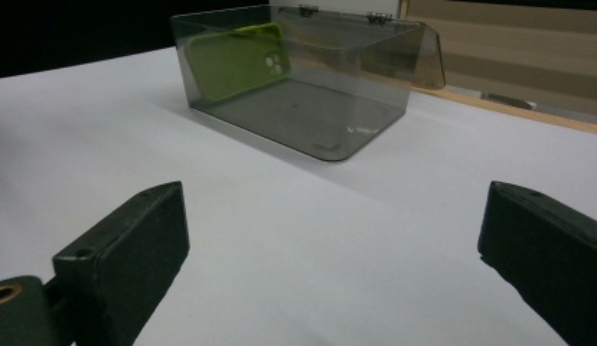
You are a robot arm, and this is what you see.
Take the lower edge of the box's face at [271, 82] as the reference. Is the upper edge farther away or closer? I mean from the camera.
closer

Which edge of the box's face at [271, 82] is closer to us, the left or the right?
the right edge

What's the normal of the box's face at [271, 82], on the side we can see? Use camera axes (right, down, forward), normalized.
[-0.62, 0.45, -0.64]

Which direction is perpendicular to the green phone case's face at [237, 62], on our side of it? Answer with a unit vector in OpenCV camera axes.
[-0.63, 0.45, -0.64]

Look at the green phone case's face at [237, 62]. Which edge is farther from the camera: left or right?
the left edge

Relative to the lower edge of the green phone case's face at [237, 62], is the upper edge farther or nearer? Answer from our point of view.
nearer

